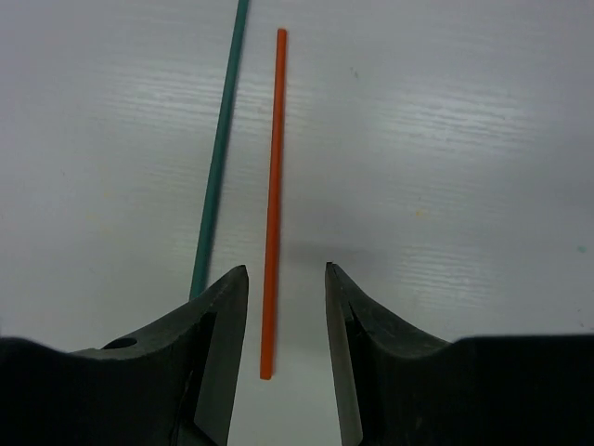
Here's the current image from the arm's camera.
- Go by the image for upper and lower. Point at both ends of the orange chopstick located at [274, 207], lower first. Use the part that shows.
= [266, 379] and [282, 29]
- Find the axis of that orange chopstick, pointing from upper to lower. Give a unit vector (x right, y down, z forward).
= x=-0.06, y=0.97, z=0.23
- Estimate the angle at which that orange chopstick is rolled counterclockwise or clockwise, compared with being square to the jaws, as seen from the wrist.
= Clockwise by 5 degrees
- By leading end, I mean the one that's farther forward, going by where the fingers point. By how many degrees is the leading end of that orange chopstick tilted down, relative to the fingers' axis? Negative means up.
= -53
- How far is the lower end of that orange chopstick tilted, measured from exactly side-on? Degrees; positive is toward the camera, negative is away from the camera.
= -13
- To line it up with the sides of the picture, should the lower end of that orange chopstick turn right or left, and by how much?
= Turn it right by 3 degrees
